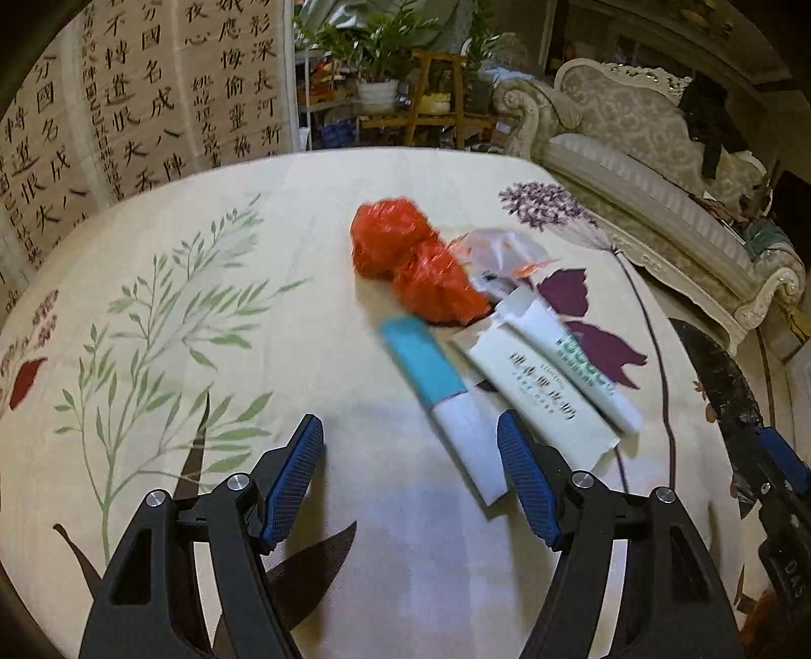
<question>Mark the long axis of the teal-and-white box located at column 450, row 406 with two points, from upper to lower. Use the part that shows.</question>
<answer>column 395, row 315 and column 504, row 496</answer>
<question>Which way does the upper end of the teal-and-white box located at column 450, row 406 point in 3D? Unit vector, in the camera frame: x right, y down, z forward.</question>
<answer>x=-0.44, y=-0.72, z=0.54</answer>
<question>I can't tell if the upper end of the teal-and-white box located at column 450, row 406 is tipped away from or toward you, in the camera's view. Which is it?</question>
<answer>Away</answer>
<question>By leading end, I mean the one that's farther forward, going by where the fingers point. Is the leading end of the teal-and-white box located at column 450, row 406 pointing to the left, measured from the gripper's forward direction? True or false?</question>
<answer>True</answer>
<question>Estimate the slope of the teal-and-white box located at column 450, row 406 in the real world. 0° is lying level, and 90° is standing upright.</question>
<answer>0°</answer>
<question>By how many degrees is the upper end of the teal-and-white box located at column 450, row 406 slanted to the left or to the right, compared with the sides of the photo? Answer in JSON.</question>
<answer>{"direction": "left", "degrees": 31}</answer>
